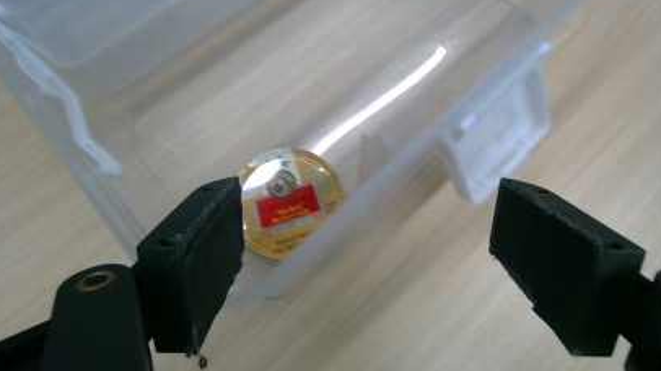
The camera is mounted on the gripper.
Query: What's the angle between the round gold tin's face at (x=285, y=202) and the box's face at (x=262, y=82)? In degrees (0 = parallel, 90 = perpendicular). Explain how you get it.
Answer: Normal (right, down, forward): x=0.01, y=-0.30, z=-0.96
Other normal: x=-0.04, y=-0.31, z=-0.95
Result: 3 deg
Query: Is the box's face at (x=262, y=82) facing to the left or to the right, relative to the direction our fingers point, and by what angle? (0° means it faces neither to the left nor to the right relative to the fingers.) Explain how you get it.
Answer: Normal (right, down, forward): x=-0.04, y=-0.31, z=-0.95
Fingers: x=0.02, y=-0.32, z=0.95
Result: left by 1 deg
